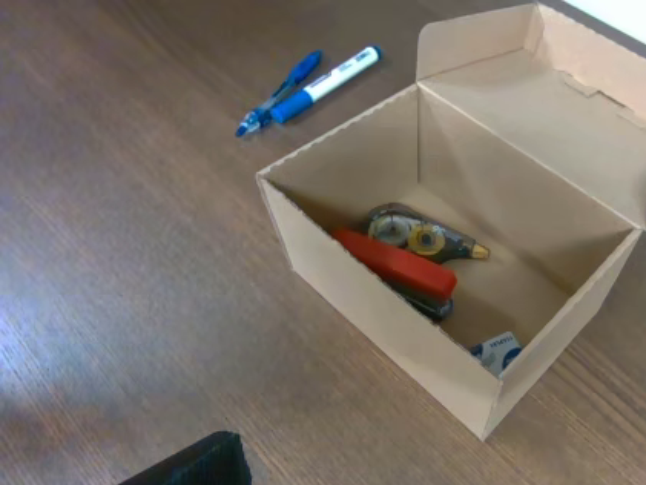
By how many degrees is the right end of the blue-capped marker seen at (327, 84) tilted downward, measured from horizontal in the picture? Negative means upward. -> -33
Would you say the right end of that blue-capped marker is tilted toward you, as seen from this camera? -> no
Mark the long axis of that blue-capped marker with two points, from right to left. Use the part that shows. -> (379, 50) and (273, 119)
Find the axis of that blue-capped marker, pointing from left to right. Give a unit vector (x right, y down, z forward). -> [0.70, -0.63, 0.33]
